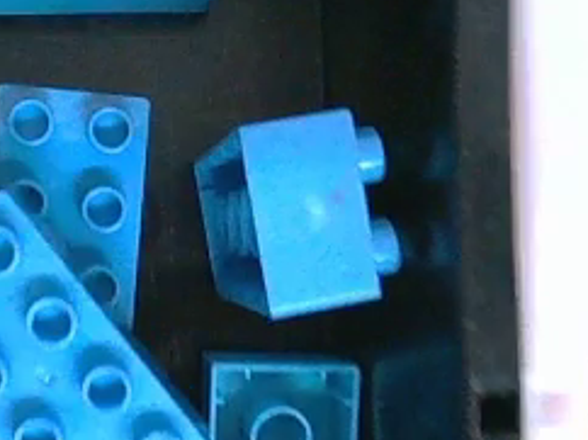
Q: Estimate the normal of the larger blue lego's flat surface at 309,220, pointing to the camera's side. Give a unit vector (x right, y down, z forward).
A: [0.19, -0.04, -0.98]
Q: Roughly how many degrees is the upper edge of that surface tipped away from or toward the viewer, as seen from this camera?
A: 2° away
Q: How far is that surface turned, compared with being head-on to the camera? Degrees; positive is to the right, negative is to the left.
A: 12
